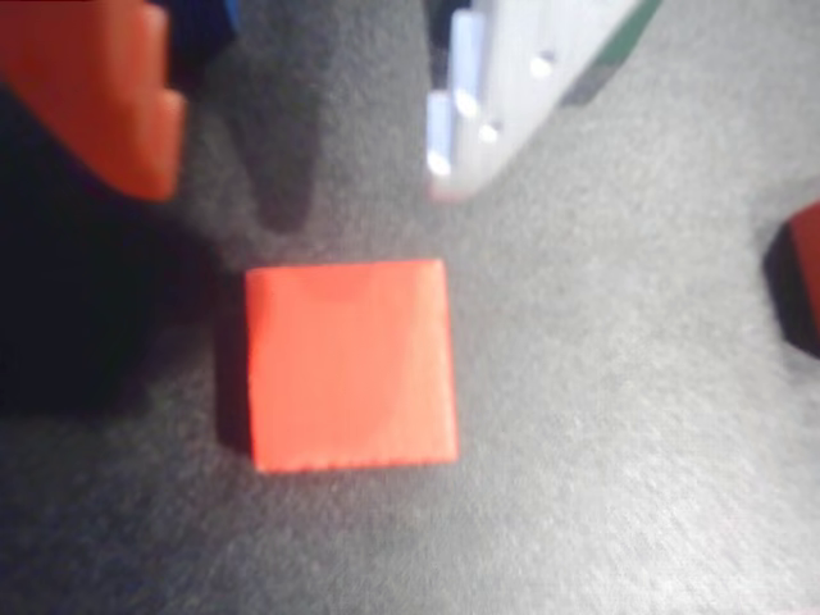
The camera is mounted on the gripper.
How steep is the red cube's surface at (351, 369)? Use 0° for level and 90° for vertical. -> 2°
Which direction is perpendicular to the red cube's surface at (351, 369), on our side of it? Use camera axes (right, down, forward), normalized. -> x=0.06, y=-0.16, z=-0.98
